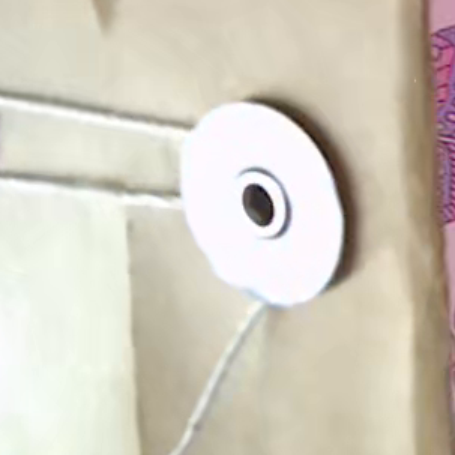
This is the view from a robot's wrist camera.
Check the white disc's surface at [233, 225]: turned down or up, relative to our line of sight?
Down.

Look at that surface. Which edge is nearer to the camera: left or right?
The right edge.

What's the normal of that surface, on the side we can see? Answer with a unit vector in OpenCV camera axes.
[-0.77, 0.24, -0.59]

